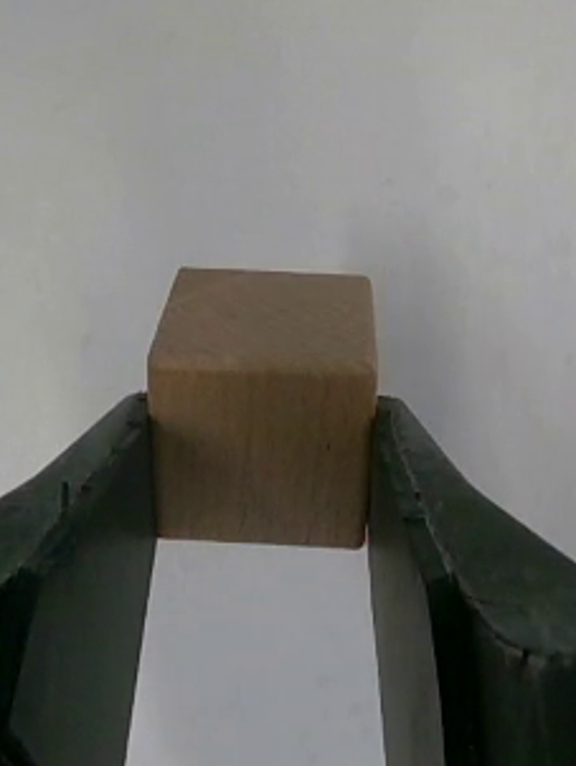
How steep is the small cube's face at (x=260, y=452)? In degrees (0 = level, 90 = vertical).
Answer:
3 deg
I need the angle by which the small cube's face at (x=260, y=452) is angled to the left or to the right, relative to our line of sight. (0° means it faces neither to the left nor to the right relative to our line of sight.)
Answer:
3 deg to the left
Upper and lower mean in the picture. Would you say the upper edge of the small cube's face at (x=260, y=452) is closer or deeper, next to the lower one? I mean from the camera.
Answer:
Closer
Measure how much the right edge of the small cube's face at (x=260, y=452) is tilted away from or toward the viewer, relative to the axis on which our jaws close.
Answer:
0 deg
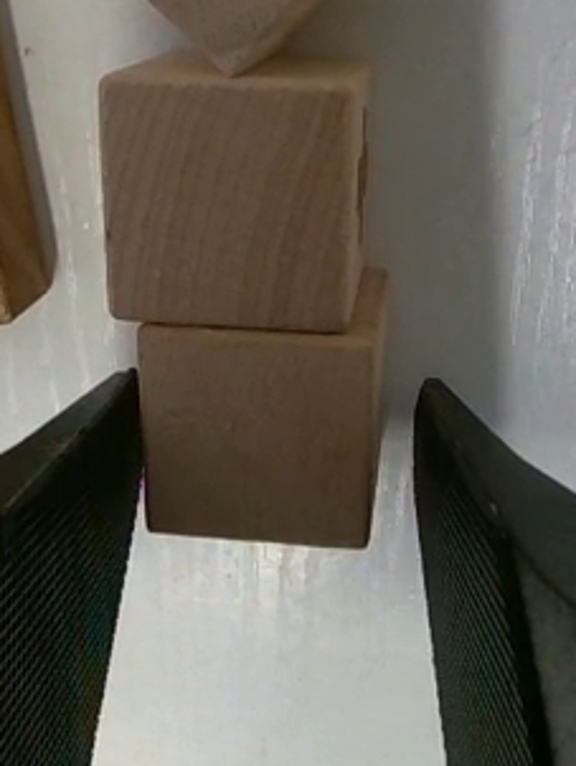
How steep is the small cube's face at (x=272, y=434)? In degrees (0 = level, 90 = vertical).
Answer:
1 deg
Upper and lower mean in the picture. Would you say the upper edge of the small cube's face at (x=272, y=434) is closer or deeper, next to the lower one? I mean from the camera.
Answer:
Closer
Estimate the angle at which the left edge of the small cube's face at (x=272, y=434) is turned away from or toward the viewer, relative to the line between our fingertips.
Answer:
7 deg away from the viewer
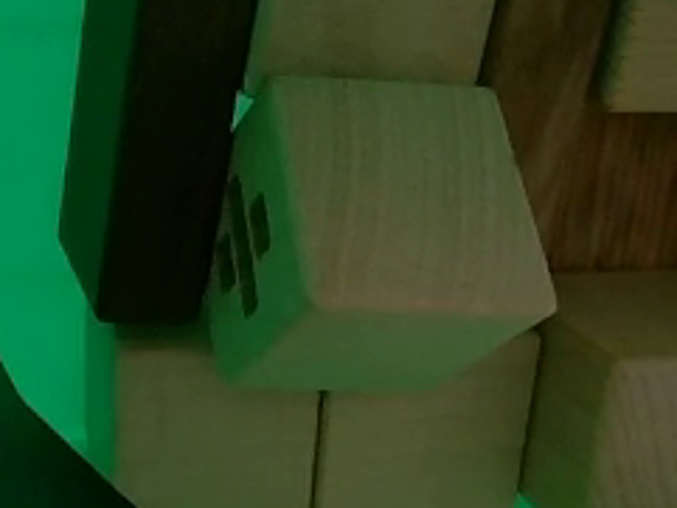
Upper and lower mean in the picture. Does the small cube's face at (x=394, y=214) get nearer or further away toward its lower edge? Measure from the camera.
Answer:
Nearer
